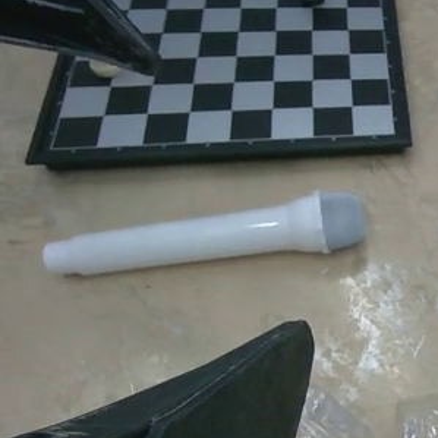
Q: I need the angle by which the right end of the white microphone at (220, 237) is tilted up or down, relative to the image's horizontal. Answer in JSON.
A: {"direction": "up", "degrees": 8}
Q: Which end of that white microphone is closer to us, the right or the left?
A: The right end
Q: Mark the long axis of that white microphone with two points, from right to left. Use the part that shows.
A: (365, 218) and (43, 260)
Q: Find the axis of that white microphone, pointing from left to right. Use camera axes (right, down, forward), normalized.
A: [0.94, -0.15, -0.30]
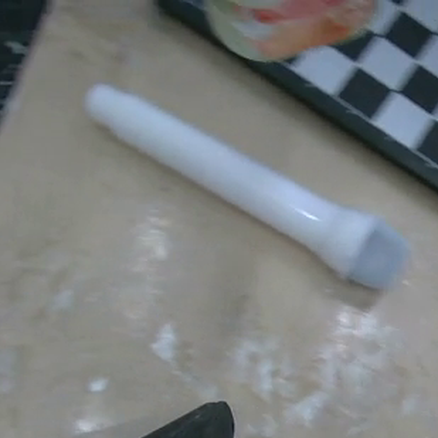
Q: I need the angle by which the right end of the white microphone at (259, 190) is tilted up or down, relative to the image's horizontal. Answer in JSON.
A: {"direction": "down", "degrees": 29}
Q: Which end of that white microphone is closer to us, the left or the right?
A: The right end
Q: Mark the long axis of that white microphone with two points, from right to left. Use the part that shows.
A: (401, 271) and (87, 94)
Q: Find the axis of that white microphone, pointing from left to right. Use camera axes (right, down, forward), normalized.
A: [0.82, 0.46, -0.34]
